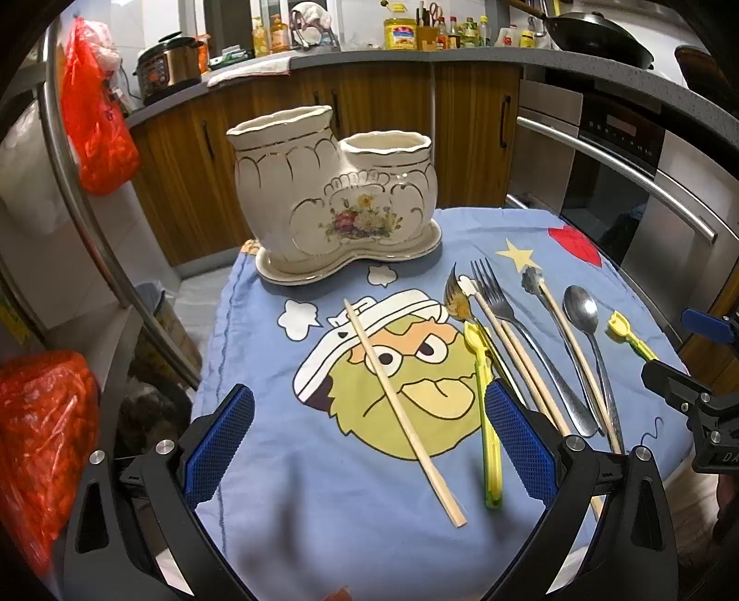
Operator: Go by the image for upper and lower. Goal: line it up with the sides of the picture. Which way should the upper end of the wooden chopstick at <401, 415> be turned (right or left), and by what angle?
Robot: Turn it right by 27 degrees
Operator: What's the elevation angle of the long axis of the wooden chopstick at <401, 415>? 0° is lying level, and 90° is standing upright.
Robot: 2 degrees
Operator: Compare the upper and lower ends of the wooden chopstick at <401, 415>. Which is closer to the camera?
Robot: The lower end
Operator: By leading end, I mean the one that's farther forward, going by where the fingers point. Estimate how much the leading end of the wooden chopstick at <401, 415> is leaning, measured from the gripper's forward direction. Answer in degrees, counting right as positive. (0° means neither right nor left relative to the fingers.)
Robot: -23
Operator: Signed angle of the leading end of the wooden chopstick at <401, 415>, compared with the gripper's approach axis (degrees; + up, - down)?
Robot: 27
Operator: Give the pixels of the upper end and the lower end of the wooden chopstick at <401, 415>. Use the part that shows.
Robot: <344, 299> and <460, 526>
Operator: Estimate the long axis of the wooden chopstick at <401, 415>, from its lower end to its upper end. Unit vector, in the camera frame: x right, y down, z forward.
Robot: (-0.36, -0.62, 0.70)
